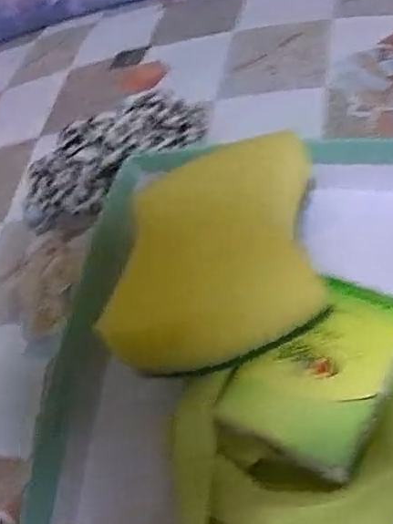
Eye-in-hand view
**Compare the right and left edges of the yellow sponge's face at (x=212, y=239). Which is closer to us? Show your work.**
Normal (right, down, forward): (-0.44, -0.65, -0.61)
Result: the right edge

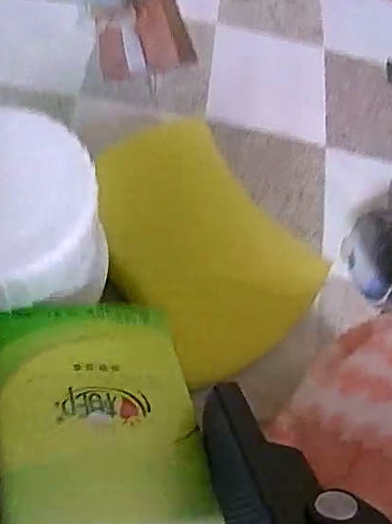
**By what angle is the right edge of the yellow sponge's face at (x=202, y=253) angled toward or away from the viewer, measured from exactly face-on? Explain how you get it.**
Normal (right, down, forward): (0.19, -0.36, -0.91)
Result: away from the viewer by 13°

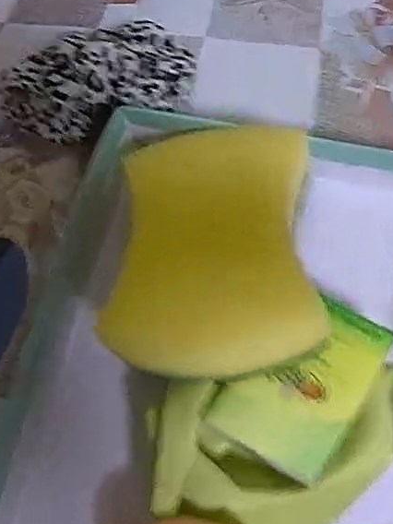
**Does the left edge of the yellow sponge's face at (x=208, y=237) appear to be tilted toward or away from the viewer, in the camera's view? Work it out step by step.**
Normal (right, down, forward): (-0.20, -0.48, -0.86)
Result: away from the viewer

